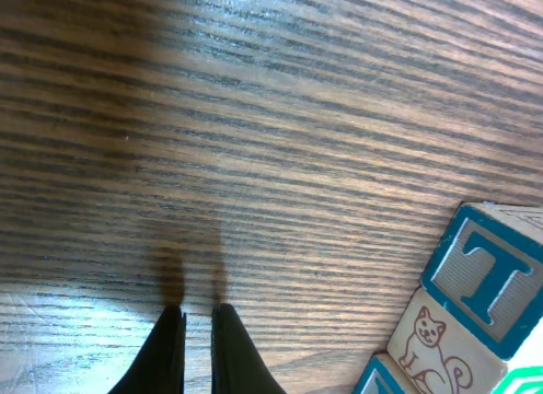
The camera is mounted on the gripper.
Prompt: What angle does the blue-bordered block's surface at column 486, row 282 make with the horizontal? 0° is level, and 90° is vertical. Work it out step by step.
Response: Normal (right, down, forward): (-0.90, -0.11, -0.43)
Up: (0.36, 0.45, -0.82)
Result: 89°

